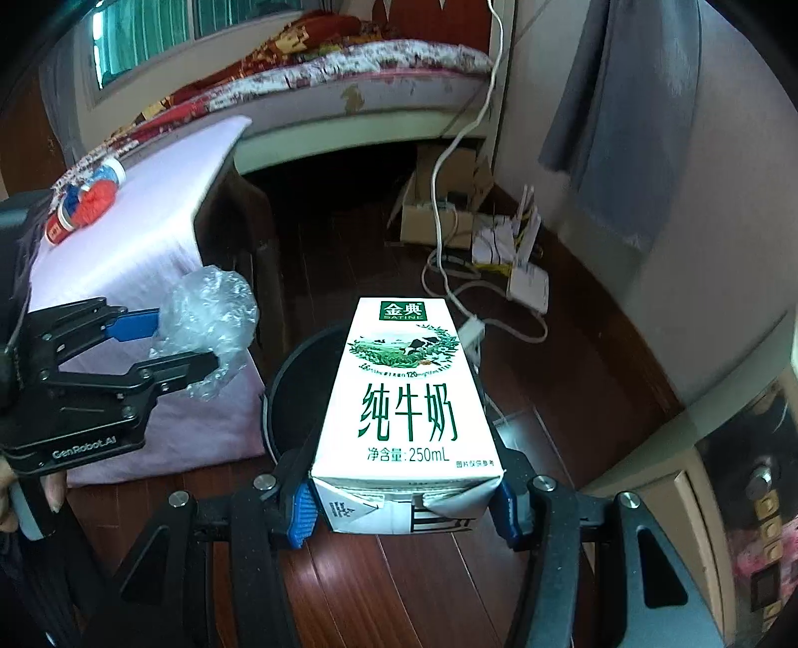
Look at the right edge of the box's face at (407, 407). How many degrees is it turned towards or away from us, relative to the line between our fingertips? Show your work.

Normal (right, down, forward): (-0.01, -0.85, -0.53)
Line between the fingertips: (1.00, 0.00, -0.01)
Result: 0°.

